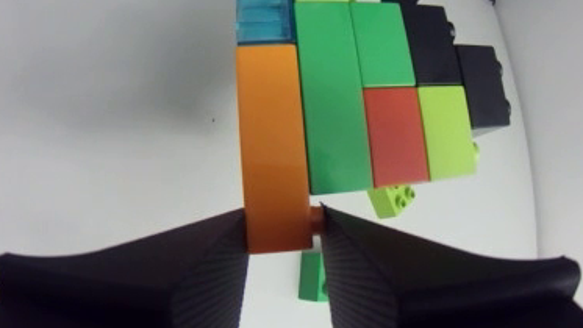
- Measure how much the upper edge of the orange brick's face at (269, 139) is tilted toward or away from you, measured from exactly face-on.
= away by 9°
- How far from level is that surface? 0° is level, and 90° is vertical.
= 36°
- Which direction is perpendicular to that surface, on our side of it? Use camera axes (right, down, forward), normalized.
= x=0.03, y=-0.08, z=-1.00
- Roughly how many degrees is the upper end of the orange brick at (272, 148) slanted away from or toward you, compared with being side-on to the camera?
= away by 8°
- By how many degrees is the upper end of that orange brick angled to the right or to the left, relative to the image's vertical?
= left by 3°
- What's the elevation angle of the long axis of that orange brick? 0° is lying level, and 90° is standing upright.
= 6°
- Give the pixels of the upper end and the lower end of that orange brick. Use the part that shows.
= (267, 44) and (277, 251)
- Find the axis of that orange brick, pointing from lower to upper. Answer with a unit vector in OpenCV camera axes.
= x=-0.06, y=-1.00, z=0.08
